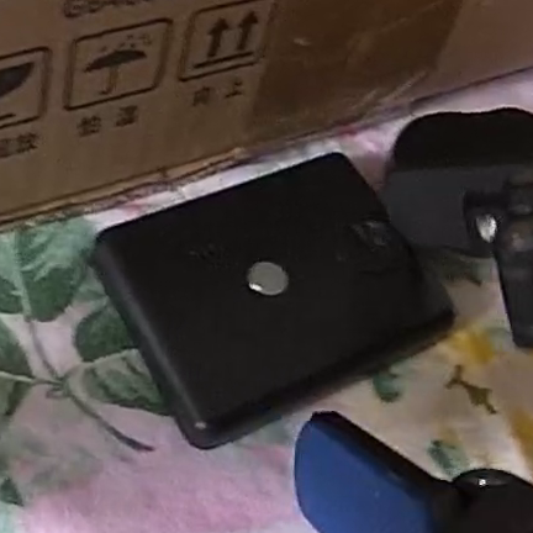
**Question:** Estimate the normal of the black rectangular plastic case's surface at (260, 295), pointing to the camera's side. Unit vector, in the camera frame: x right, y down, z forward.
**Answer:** [0.25, -0.51, -0.82]

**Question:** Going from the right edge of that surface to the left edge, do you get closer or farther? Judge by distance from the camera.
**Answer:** Closer.

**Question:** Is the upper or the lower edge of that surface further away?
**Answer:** Upper.

